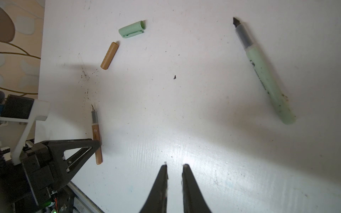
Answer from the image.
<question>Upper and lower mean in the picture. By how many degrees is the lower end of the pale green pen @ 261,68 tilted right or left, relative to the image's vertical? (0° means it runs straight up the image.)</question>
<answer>Right by 29 degrees</answer>
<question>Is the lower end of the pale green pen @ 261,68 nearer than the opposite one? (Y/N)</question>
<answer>Y</answer>
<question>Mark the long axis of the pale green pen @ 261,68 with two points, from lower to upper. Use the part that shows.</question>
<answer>291,123 and 233,17</answer>
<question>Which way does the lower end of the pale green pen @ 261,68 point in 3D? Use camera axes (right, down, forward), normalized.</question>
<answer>(0.34, 0.92, -0.20)</answer>
